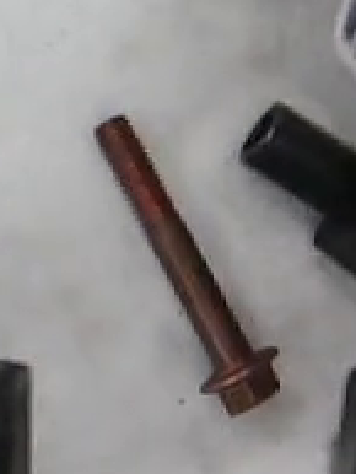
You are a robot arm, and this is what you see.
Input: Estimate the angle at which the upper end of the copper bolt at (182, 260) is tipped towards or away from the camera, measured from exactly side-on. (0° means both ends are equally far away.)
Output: towards by 1 degree
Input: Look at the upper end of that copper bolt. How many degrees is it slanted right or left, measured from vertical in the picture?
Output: left by 28 degrees
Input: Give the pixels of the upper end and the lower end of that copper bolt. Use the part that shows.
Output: (108, 120) and (258, 404)
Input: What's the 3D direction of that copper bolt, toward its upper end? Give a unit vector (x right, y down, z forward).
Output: x=-0.47, y=-0.88, z=0.00
